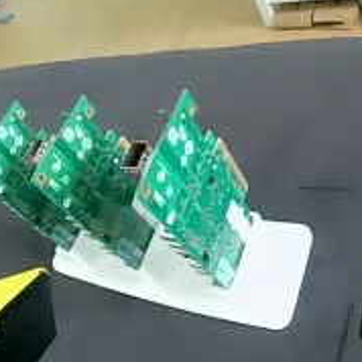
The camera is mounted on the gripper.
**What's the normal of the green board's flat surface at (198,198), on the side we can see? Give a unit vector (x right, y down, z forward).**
[0.83, 0.06, -0.55]

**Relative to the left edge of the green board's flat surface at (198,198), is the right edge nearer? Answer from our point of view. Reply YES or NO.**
NO

